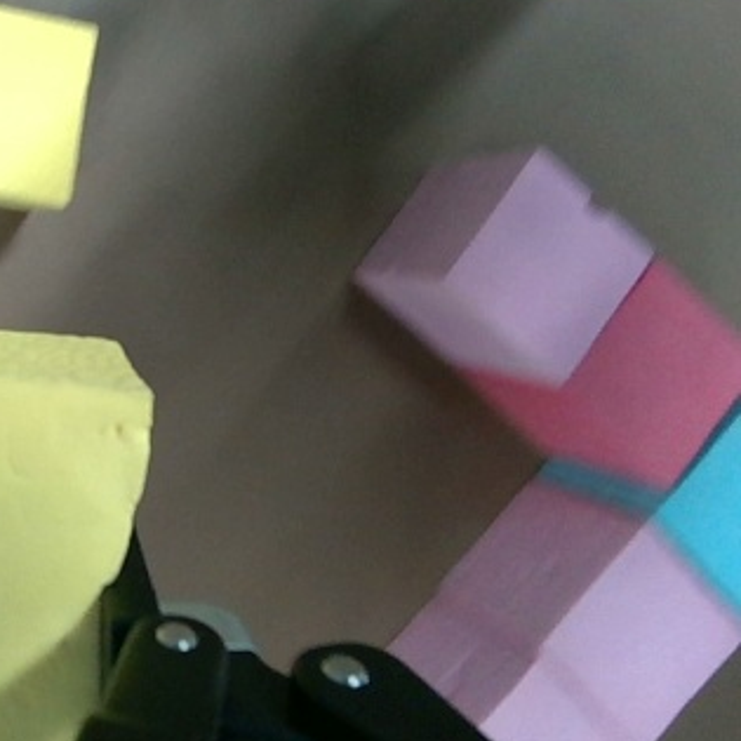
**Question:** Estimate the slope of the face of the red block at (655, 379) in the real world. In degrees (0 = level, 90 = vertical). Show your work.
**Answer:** Normal (right, down, forward): [0.52, 0.12, -0.85]
Up: [0.51, 0.13, -0.85]
Result: 1°.

